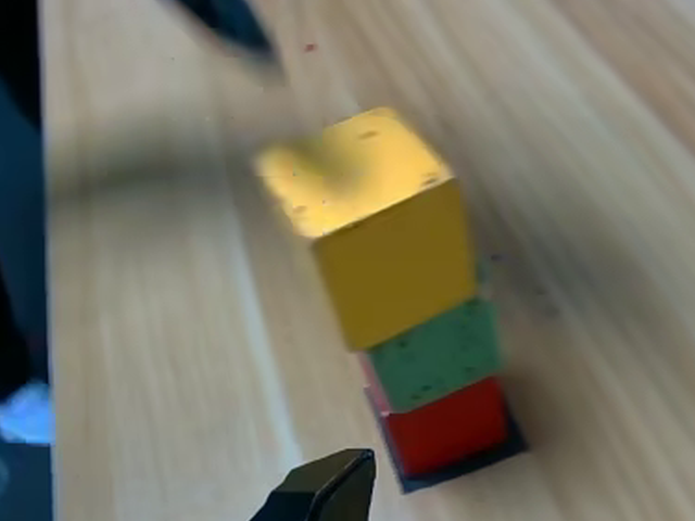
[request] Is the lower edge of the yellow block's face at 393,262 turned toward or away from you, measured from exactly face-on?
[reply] away from me
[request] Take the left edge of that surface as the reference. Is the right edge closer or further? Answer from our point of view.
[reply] further
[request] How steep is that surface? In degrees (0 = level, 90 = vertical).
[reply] 89°
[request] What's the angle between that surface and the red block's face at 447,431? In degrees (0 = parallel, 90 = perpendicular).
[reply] 5°
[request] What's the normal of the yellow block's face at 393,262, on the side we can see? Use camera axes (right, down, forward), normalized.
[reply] (0.31, 0.53, -0.79)
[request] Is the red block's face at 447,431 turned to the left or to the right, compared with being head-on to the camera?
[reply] to the right
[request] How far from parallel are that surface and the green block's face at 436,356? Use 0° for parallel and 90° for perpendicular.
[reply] 1°
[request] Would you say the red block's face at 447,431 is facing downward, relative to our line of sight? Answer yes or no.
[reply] yes
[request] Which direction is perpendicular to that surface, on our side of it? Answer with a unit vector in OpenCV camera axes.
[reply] (0.23, 0.57, -0.79)
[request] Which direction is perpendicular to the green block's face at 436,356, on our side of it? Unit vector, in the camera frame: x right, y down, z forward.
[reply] (0.24, 0.56, -0.80)
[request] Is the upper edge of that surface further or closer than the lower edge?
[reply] closer
